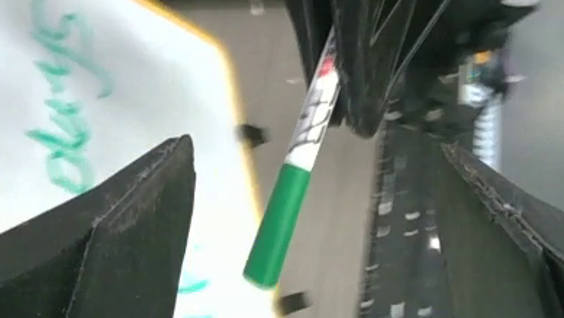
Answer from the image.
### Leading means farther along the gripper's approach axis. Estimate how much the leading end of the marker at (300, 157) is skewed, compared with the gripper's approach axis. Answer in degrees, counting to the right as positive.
20

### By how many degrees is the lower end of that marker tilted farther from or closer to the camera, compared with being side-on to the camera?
6 degrees closer to the camera

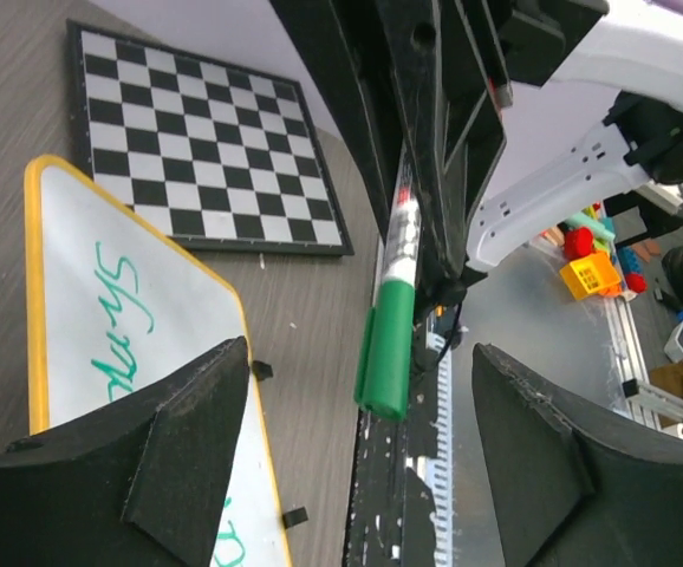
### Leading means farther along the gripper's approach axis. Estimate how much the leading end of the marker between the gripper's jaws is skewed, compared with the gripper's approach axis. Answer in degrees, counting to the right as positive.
8

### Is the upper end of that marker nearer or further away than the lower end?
further away

